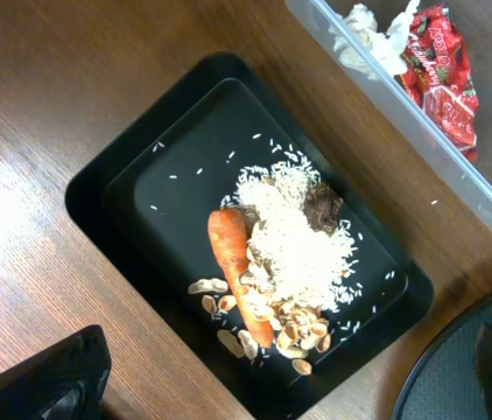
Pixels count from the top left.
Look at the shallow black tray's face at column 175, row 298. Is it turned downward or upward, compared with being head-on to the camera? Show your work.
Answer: Normal (right, down, forward): x=-0.12, y=0.09, z=-0.99
Result: downward
